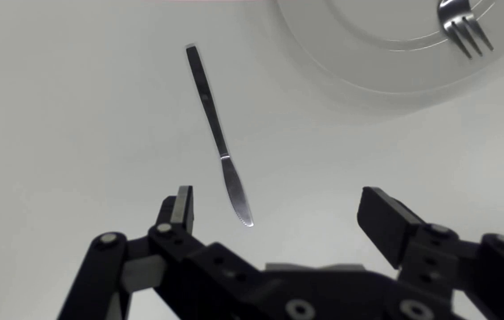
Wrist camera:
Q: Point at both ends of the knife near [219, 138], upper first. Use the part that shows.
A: [189, 46] and [247, 227]
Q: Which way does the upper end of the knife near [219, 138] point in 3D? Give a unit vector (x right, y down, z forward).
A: (-0.26, -0.90, -0.35)
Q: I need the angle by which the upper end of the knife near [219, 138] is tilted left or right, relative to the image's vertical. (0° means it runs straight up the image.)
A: left by 18 degrees
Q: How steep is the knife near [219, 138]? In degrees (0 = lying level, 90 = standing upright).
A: 0 degrees
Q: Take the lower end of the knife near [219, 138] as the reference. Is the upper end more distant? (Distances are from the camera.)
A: no
